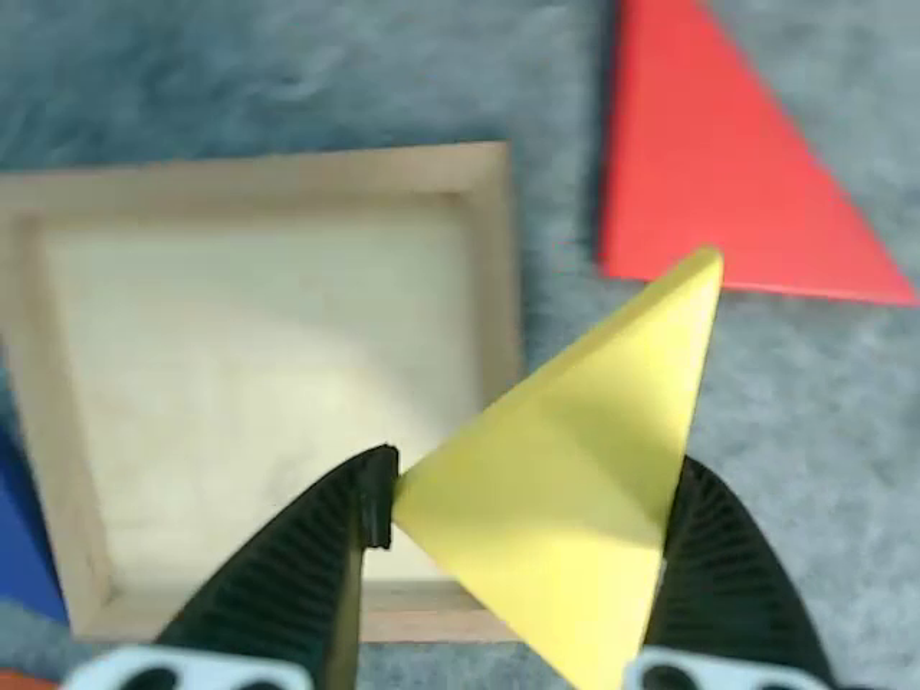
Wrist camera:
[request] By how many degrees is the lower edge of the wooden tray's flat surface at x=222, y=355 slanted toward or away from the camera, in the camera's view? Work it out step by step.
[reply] Normal (right, down, forward): (-0.10, 0.23, -0.97)
Result: 16 degrees away
